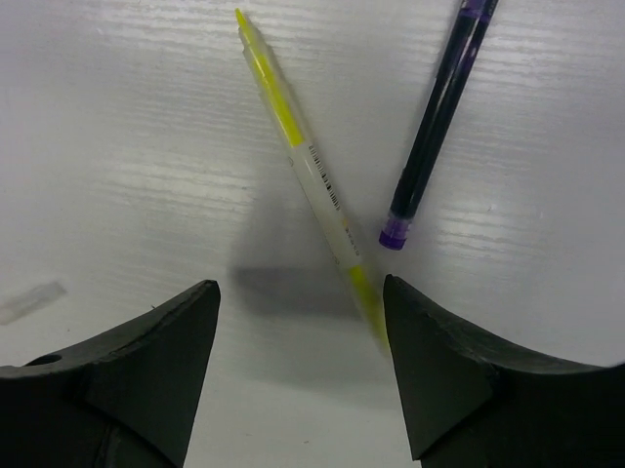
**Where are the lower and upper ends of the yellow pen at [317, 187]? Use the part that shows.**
[389, 349] and [237, 8]

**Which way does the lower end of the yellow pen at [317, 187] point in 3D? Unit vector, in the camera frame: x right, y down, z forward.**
[0.40, 0.86, 0.31]

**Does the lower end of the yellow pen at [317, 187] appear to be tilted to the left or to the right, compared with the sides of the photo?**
Right.

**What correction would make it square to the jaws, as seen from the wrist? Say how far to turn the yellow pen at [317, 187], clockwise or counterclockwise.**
Turn it 26° CW.

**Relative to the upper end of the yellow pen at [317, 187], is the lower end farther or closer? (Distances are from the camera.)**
Farther.

